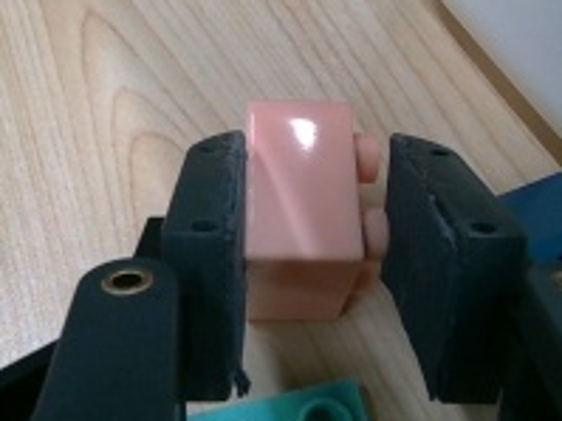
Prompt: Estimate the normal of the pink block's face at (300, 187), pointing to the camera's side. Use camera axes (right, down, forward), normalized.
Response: [0.00, -0.50, -0.87]

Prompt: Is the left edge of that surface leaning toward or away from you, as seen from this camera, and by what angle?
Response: Toward me by 2 deg

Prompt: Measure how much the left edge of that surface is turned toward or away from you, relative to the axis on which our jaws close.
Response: Away from me by 1 deg

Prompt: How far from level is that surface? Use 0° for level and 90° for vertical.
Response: 3 deg

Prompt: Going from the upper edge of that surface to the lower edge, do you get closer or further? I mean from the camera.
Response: Closer

